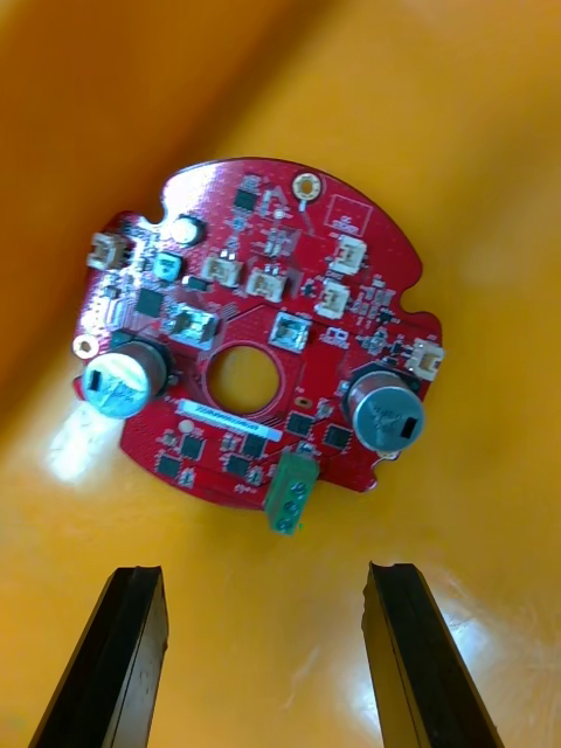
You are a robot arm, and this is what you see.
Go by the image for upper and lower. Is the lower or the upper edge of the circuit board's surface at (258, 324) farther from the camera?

Lower

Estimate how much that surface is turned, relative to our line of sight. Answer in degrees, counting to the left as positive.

5

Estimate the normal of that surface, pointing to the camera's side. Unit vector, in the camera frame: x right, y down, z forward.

(-0.03, 0.27, -0.96)

